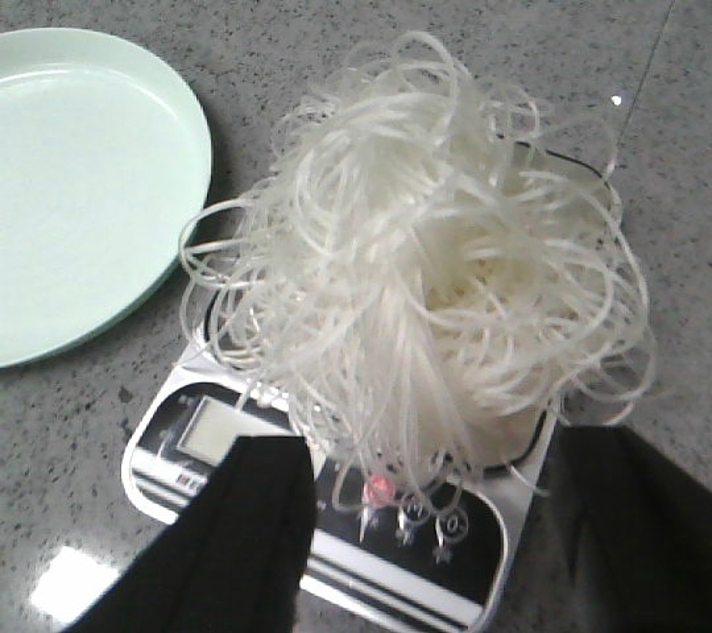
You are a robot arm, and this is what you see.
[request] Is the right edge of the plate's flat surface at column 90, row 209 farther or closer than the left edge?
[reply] closer
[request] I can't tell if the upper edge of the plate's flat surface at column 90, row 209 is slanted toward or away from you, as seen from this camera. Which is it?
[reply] away
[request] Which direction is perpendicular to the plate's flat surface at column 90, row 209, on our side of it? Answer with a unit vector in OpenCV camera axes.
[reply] x=-0.11, y=-0.41, z=-0.91
